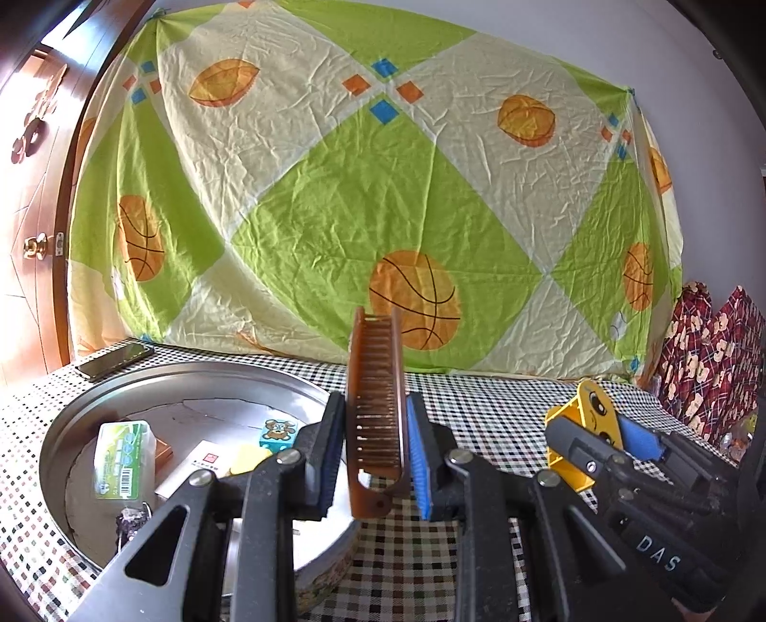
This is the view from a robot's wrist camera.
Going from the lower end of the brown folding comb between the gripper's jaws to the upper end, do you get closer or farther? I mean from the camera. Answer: Farther.
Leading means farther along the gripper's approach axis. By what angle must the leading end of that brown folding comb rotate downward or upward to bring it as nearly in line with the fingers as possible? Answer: Turn it downward by 40°.
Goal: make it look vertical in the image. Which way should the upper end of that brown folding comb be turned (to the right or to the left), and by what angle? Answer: Turn it to the left by 1°.
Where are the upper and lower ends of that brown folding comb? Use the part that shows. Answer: (378,307) and (375,519)
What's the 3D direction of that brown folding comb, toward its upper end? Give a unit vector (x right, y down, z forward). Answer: x=0.00, y=-0.79, z=0.61
